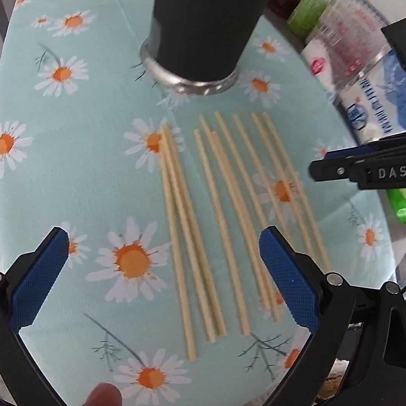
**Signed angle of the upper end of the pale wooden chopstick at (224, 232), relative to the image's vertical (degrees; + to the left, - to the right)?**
14

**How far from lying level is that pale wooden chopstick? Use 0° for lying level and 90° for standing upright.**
0°

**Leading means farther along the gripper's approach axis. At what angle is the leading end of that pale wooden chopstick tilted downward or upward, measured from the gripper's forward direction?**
53° up

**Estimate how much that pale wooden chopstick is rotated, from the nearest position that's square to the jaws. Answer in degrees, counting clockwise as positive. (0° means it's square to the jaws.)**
-15

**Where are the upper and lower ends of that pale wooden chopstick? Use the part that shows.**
(195, 129) and (247, 335)

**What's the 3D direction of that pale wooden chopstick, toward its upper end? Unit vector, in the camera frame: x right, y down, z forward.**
(-0.25, -0.95, 0.17)

